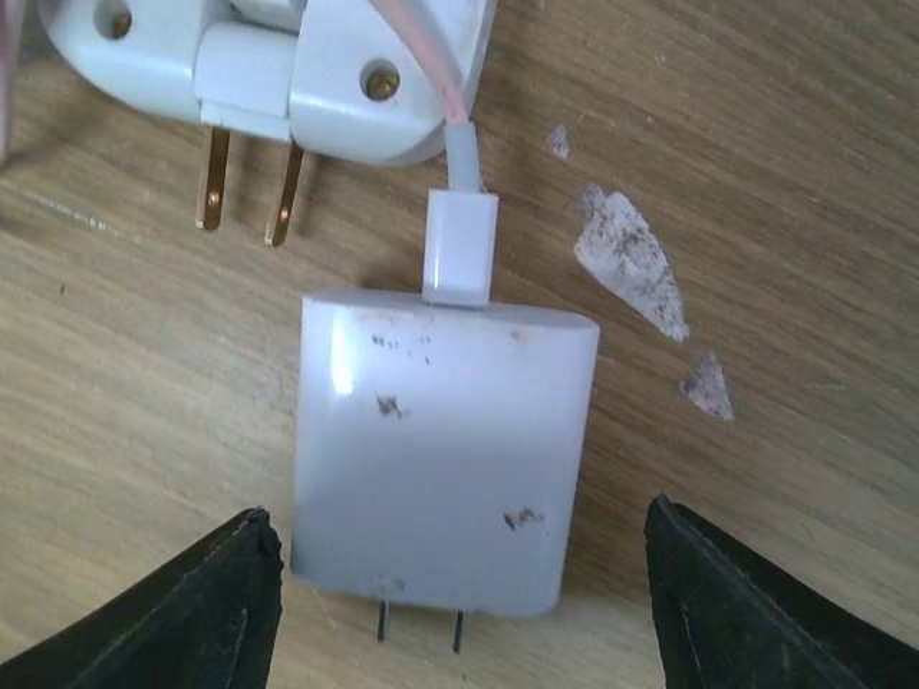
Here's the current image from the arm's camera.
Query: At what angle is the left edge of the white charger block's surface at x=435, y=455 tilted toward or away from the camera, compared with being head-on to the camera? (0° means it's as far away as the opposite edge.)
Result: away from the camera by 6 degrees
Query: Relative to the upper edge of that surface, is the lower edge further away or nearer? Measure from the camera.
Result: further away
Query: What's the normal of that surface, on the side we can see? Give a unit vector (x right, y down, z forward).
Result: [-0.05, 0.19, -0.98]
